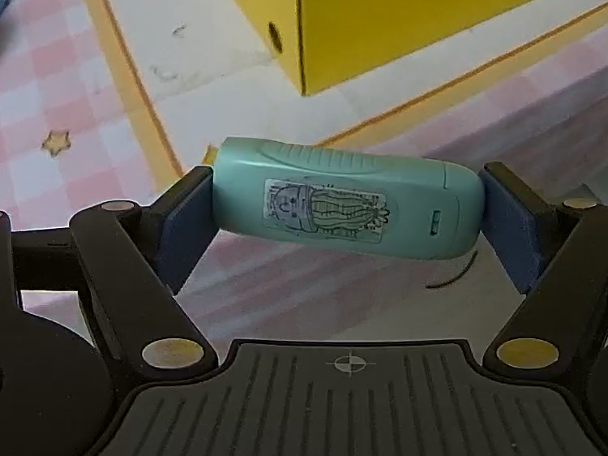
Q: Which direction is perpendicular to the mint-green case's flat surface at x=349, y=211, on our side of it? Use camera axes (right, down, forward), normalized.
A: [-0.17, 0.43, -0.89]
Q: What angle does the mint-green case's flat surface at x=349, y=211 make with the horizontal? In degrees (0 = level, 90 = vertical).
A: 55 degrees
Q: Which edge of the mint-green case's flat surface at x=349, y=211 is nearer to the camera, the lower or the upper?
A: upper
